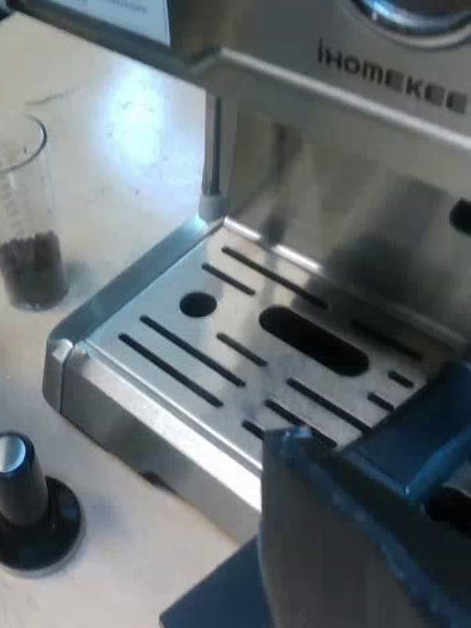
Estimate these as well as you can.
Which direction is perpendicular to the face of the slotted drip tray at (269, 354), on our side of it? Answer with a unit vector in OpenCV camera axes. [0.02, -0.66, -0.75]
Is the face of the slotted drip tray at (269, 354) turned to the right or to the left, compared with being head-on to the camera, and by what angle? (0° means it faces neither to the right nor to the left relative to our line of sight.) to the right by 4 deg
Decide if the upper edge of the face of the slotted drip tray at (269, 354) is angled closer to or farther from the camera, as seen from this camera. farther from the camera
